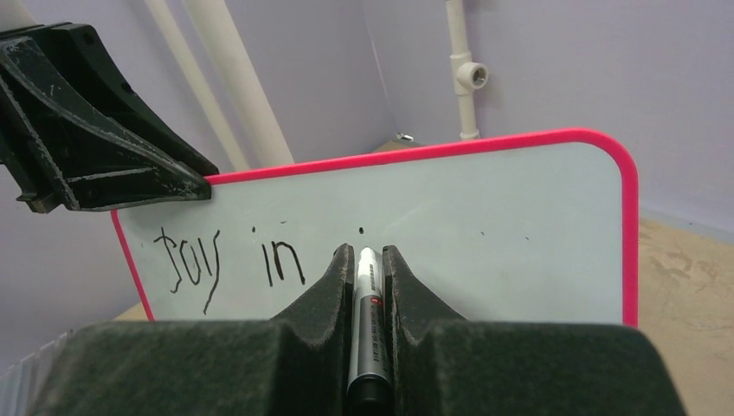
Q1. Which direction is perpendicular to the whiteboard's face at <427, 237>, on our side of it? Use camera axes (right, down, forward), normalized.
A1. [-0.38, 0.23, -0.90]

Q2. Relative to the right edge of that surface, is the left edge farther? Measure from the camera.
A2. yes

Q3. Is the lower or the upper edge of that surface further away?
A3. the lower edge

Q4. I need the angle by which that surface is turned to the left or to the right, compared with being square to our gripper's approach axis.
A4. 25° to the left

